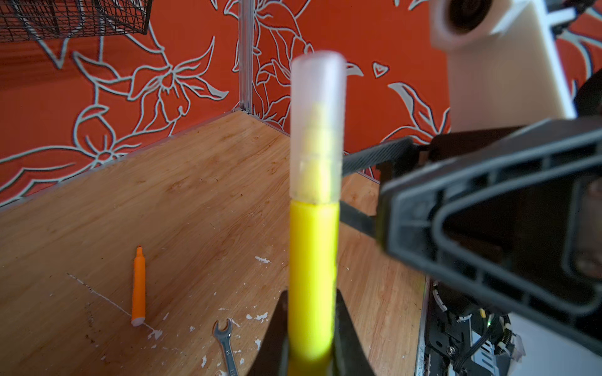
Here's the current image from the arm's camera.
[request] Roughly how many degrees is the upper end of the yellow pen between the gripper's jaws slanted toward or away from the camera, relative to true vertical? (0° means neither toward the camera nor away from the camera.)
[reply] Away by 30°.
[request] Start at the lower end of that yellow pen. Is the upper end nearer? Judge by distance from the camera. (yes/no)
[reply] Yes.
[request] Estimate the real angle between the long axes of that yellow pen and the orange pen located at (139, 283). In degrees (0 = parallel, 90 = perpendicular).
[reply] 56°.
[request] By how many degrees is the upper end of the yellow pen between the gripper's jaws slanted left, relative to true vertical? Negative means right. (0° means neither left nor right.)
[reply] 21
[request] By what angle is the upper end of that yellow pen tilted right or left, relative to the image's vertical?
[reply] Right by 1°.
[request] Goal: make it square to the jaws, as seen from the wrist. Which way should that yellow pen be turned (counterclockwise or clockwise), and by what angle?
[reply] Turn it counterclockwise by 1°.
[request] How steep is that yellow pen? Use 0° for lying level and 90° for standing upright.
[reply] 55°.
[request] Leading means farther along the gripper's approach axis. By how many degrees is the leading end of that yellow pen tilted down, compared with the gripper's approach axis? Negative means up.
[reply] -72
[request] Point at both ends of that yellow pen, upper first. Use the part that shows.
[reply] (317, 51) and (311, 375)
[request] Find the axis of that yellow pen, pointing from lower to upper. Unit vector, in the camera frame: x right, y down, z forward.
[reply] x=0.01, y=-0.98, z=-0.19
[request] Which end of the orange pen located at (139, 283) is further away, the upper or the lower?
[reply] Upper.
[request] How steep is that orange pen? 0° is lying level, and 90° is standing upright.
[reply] 0°.
